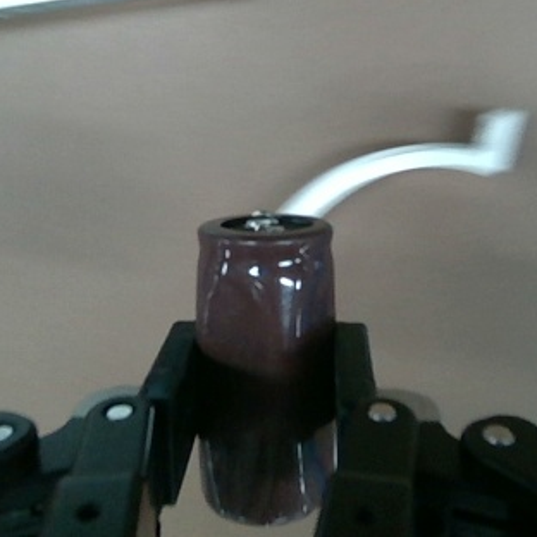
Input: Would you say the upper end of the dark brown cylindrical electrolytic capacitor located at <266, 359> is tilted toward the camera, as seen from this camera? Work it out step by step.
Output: Ends: upper <266, 214>; lower <266, 524>
Axis, lower to upper (right, down, forward): x=0.00, y=-0.98, z=-0.20
Result: yes
